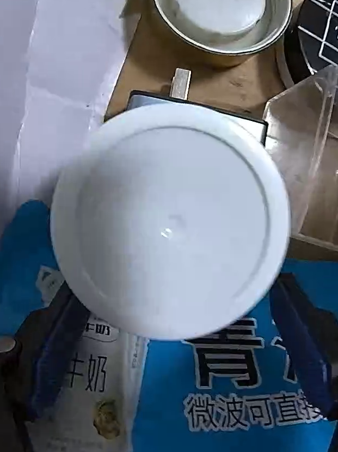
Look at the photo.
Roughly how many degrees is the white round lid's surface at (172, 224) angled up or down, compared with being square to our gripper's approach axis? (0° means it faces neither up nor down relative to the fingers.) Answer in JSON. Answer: {"direction": "up", "degrees": 12}
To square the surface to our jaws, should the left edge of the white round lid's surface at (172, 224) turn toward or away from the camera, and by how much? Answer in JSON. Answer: {"turn": "away", "degrees": 8}
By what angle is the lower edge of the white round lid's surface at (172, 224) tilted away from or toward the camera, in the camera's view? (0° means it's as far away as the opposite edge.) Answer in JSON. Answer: {"direction": "away", "degrees": 10}
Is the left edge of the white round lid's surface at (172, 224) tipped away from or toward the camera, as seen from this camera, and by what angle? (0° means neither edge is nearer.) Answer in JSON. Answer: {"direction": "toward", "degrees": 7}
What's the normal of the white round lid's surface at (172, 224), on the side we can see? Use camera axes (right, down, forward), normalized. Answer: x=0.11, y=0.17, z=-0.98
